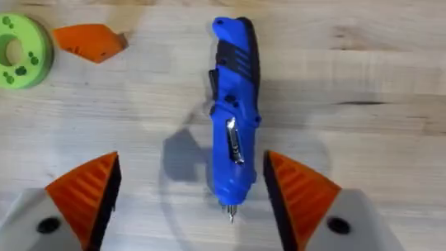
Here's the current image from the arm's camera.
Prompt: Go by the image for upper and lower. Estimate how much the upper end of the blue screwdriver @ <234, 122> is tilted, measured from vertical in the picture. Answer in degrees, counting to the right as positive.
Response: 3

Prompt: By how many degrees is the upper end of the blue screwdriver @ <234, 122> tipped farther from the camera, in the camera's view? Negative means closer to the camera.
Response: 1

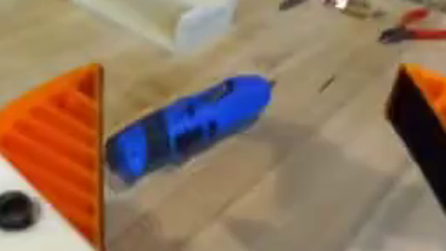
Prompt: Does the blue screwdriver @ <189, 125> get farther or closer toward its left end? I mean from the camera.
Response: closer

